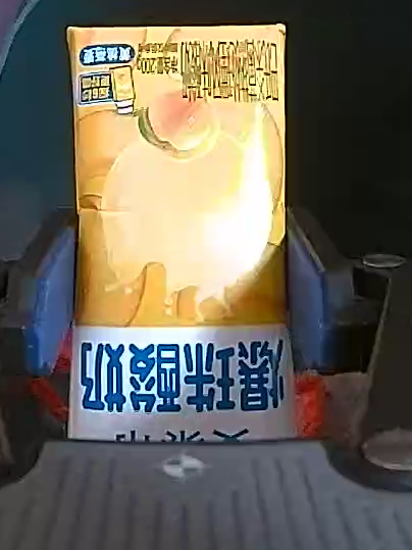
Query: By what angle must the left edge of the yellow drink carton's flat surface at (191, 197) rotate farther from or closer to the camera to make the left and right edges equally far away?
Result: turn it 1° farther from the camera
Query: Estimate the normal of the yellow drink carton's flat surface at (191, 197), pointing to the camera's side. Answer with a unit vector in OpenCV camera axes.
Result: (0.04, -0.01, -1.00)
